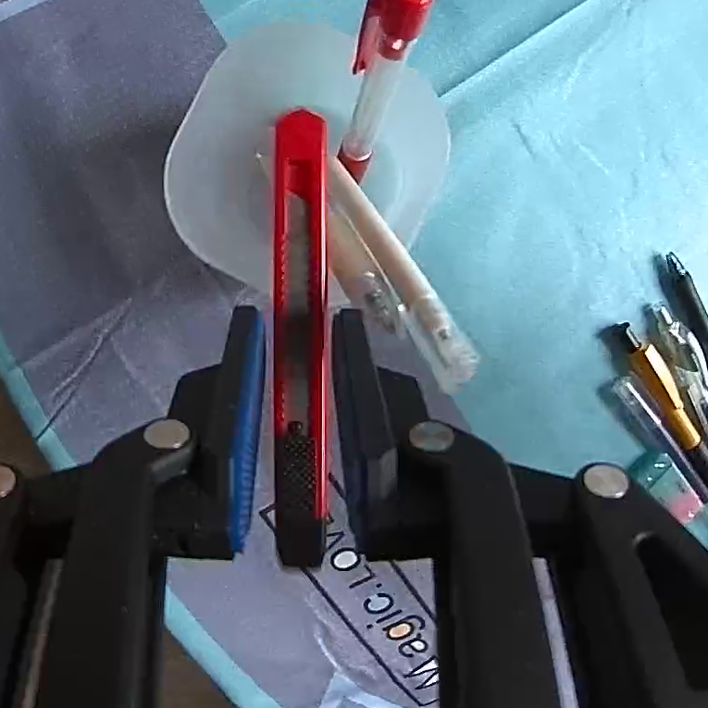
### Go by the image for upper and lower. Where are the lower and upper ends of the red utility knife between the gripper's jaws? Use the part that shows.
(302, 566) and (299, 109)

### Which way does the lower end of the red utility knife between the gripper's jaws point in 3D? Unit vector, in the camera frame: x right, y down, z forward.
x=0.04, y=0.98, z=-0.20

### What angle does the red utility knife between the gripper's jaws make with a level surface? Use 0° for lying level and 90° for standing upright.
23 degrees

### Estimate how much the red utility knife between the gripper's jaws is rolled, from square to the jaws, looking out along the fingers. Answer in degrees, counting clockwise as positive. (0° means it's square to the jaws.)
-1

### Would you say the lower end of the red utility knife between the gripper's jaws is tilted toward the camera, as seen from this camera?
Yes

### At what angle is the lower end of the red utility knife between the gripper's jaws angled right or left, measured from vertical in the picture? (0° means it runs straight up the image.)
0 degrees

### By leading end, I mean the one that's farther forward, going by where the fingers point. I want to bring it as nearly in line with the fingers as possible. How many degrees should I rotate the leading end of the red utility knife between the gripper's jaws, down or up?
Turn it 46 degrees down

